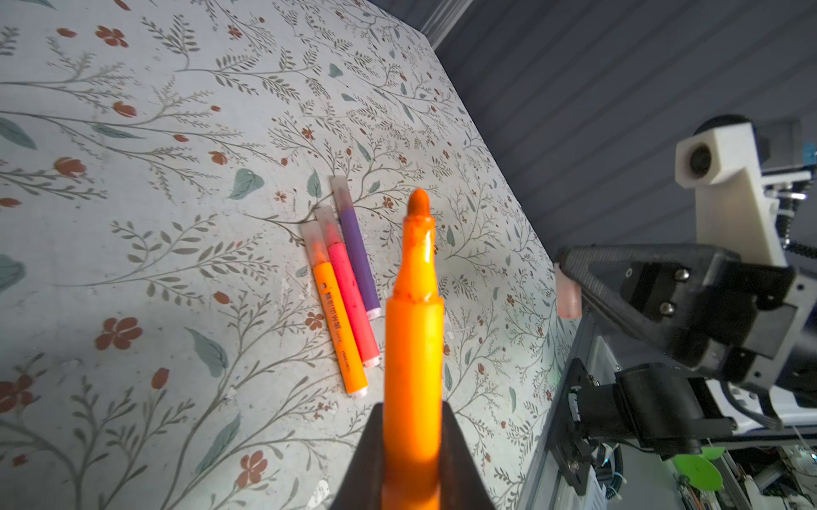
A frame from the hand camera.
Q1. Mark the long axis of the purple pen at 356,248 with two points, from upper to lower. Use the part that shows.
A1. 336,176 and 375,318

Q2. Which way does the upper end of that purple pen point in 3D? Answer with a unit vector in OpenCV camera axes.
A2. (-0.32, -0.90, 0.31)

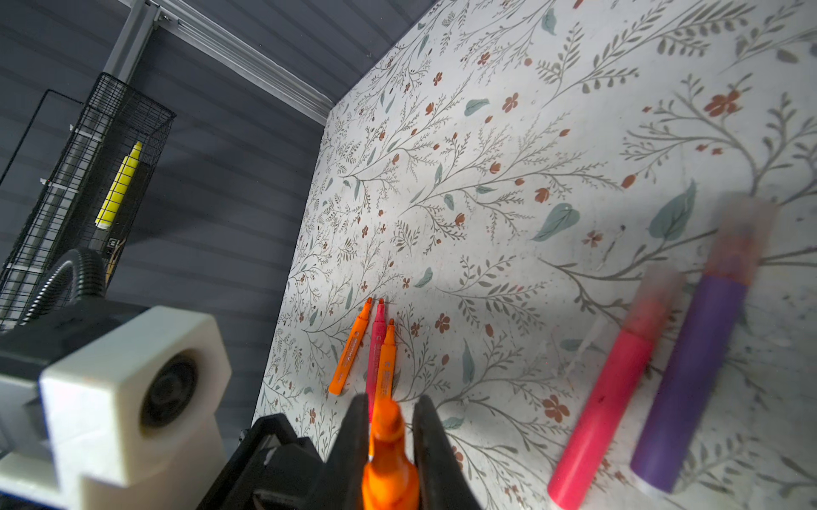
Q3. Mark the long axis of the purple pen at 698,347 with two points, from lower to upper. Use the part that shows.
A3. 652,496 and 745,196

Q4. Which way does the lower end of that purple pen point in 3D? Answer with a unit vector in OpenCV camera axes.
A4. (-0.35, 0.94, -0.04)

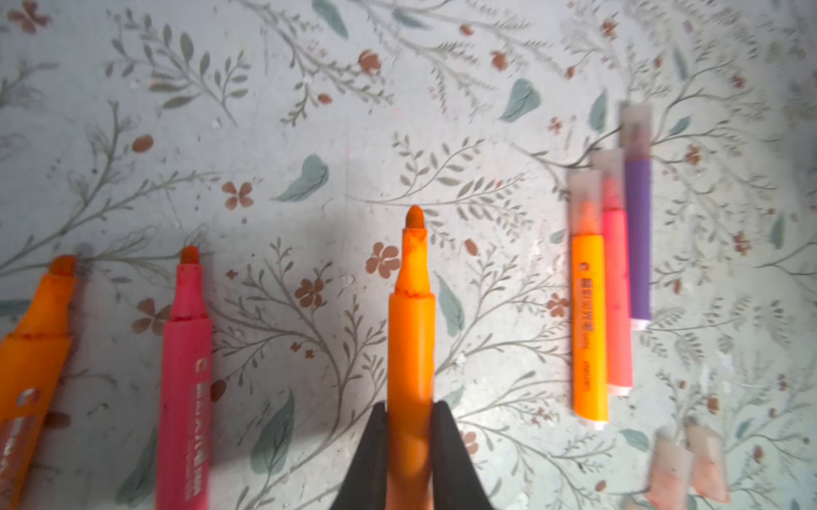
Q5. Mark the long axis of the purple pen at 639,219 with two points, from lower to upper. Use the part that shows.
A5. 641,331 and 636,103

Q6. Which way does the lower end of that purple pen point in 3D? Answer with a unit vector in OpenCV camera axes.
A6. (-0.10, 0.98, -0.15)

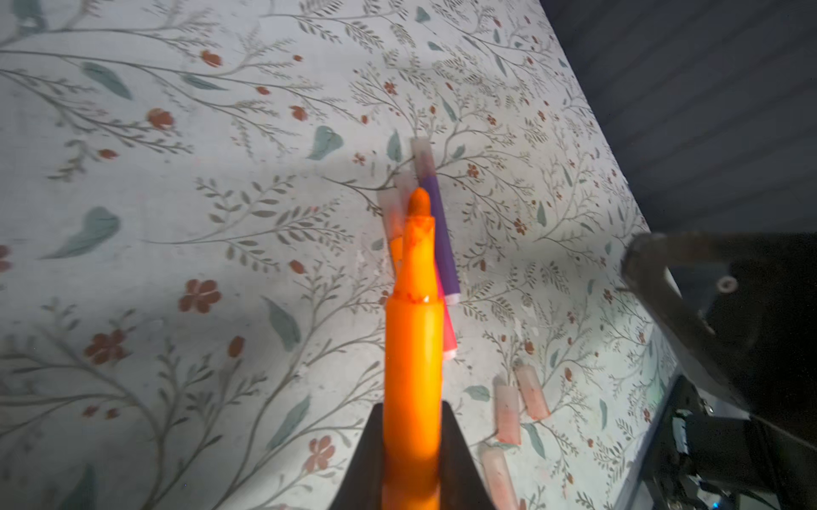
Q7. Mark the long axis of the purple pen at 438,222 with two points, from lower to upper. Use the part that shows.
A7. 456,304 and 420,137

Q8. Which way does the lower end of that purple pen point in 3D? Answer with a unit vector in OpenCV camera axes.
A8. (0.18, 0.94, -0.28)

